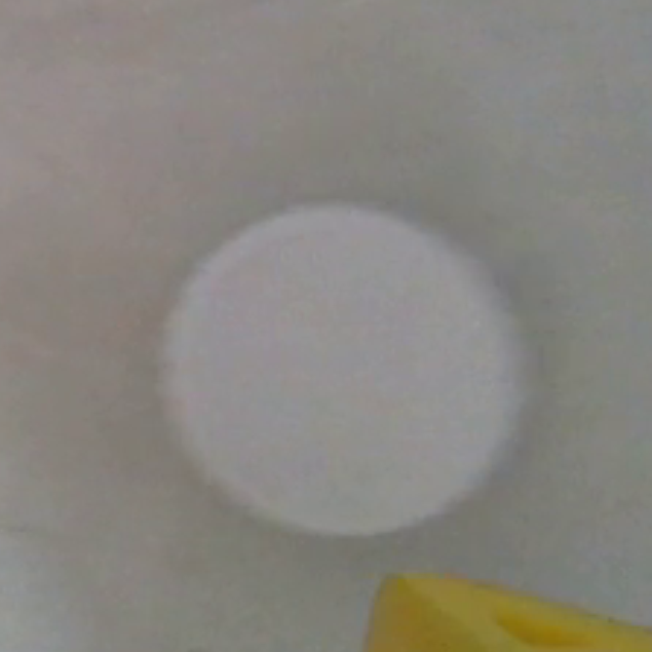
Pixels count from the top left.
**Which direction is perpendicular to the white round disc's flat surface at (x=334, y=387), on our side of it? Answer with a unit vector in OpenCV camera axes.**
(-0.01, 0.16, -0.99)

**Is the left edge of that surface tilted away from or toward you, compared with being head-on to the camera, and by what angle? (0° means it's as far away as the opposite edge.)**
0°.

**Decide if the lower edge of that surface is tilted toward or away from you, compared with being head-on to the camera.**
Away.

